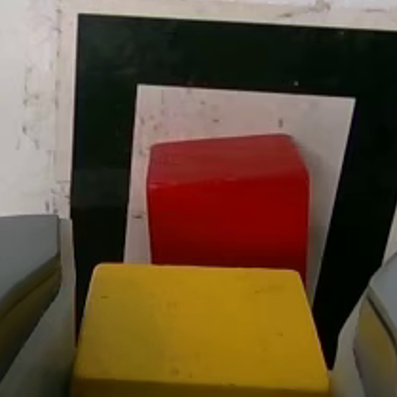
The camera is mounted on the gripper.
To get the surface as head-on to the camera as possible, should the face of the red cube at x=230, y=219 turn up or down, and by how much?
turn it up by 17 degrees

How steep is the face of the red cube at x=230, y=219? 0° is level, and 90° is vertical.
4 degrees

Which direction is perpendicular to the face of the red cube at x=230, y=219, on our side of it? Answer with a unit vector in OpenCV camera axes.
(-0.02, 0.27, -0.96)

